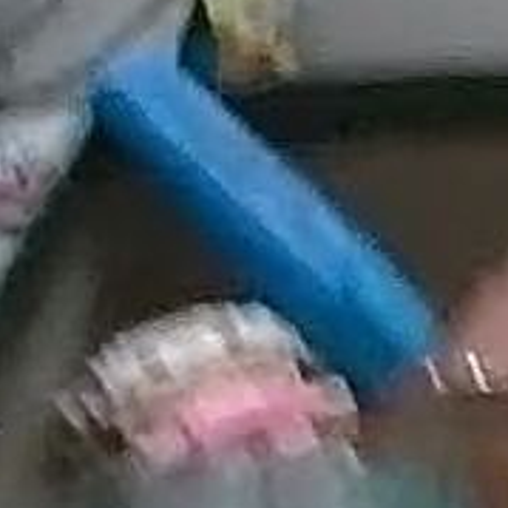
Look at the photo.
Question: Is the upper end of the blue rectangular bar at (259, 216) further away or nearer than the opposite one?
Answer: Further away.

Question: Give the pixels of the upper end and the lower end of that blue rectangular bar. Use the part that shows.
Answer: (105, 61) and (414, 374)

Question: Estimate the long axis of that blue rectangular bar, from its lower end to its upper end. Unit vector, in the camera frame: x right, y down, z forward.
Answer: (-0.62, -0.65, 0.44)

